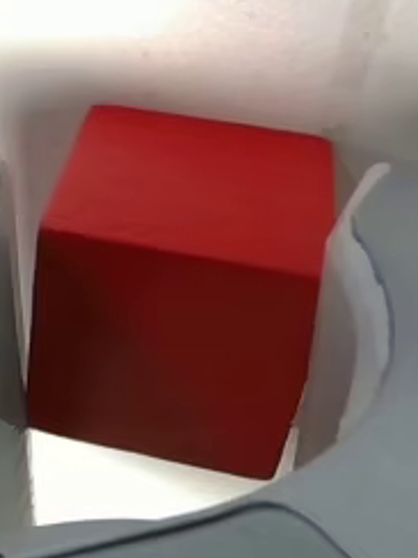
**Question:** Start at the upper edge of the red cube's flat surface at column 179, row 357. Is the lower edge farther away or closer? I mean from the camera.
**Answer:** Farther away

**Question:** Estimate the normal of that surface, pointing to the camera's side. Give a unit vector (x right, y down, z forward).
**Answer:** (-0.07, 0.47, -0.88)

